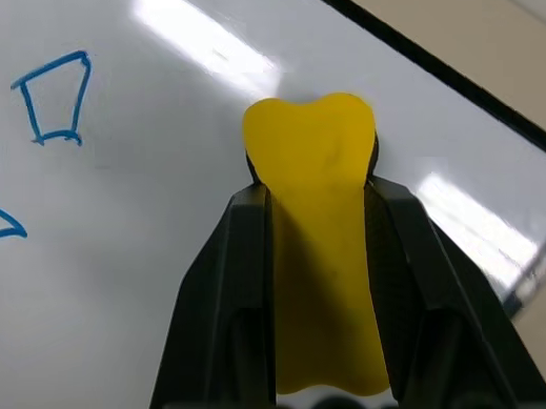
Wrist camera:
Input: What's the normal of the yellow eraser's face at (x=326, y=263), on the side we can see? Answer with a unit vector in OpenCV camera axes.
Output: [-0.08, 0.06, -0.99]
